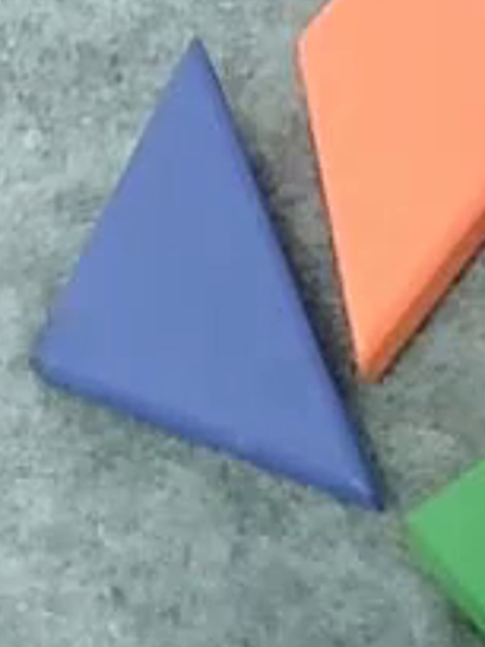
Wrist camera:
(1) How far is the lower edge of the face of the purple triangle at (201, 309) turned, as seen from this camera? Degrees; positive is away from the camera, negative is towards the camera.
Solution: -28
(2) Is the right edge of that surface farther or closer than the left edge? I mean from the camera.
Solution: closer
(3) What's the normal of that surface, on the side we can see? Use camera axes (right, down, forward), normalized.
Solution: (-0.22, -0.45, -0.87)
